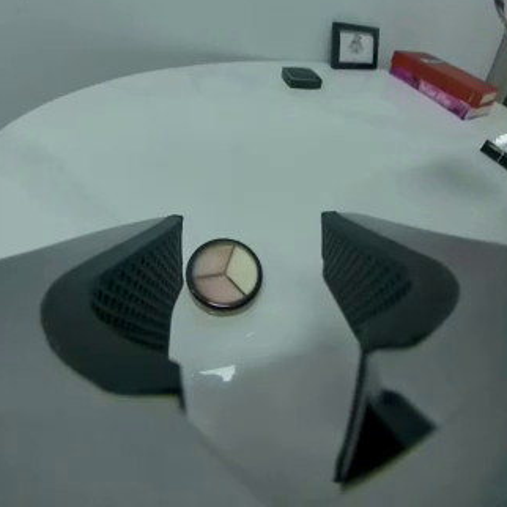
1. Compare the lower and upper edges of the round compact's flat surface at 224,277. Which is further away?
the upper edge
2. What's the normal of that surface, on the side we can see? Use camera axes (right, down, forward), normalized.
[0.15, -0.43, -0.89]
